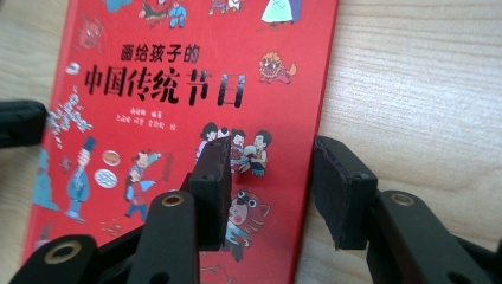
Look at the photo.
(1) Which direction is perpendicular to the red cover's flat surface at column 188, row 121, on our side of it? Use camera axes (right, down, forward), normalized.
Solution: (-0.34, -0.09, -0.94)
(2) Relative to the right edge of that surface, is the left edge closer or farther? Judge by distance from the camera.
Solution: farther
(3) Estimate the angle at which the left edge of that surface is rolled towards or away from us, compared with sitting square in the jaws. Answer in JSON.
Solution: {"direction": "away", "degrees": 20}
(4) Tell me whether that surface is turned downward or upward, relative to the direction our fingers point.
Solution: up
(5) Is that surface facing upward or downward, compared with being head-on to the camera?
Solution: up
